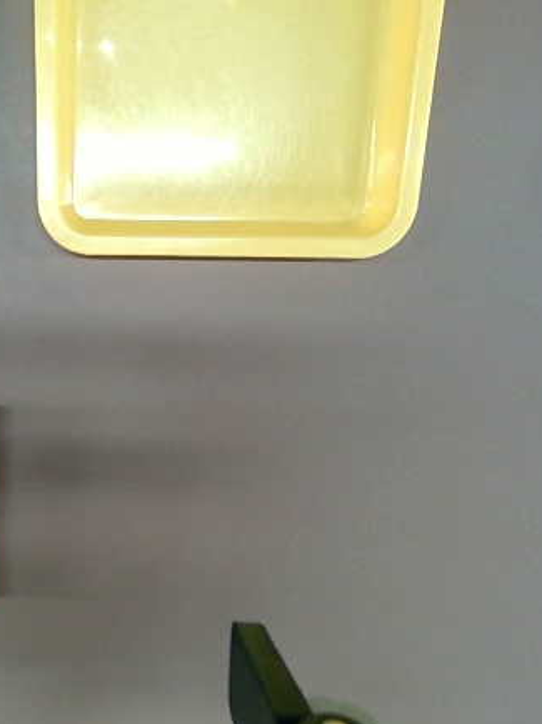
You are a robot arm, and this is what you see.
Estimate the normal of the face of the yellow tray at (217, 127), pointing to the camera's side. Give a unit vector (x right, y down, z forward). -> (0.26, 0.18, -0.95)
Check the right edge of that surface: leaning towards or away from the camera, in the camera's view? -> Away
